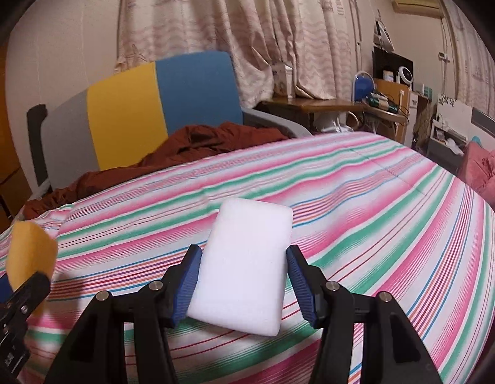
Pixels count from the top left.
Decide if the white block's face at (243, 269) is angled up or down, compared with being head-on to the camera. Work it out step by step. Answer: Normal (right, down, forward): x=0.03, y=-0.71, z=-0.70
Result: Up
